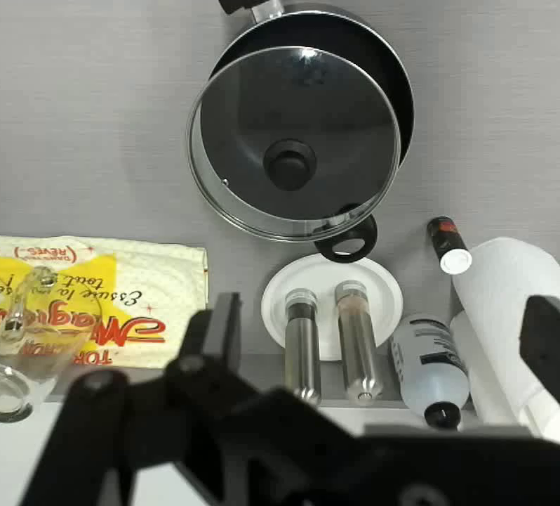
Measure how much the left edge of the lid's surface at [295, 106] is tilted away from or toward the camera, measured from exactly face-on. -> away from the camera by 3°
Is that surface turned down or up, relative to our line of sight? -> down
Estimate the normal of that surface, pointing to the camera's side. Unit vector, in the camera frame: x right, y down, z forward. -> x=-0.08, y=0.63, z=-0.77
